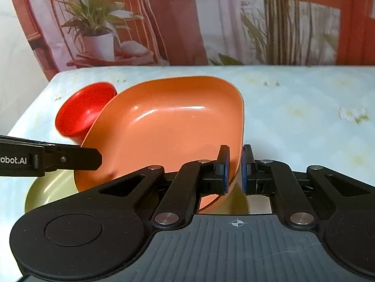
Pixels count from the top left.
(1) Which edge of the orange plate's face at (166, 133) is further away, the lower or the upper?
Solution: Upper.
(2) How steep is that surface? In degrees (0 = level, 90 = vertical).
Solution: 7°.
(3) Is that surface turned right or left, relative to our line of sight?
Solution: Left.
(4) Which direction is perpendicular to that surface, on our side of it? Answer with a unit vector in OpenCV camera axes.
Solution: (-0.28, -0.55, -0.79)
